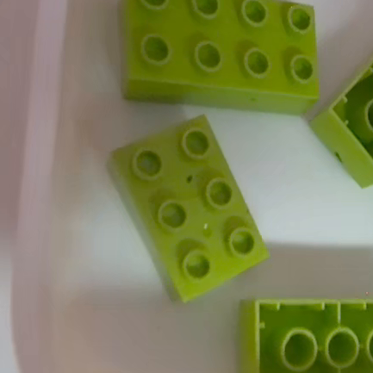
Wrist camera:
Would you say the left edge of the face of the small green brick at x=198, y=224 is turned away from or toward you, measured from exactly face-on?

toward

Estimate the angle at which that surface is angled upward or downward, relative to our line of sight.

8° up

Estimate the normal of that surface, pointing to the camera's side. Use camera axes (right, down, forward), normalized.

x=0.17, y=-0.20, z=-0.96

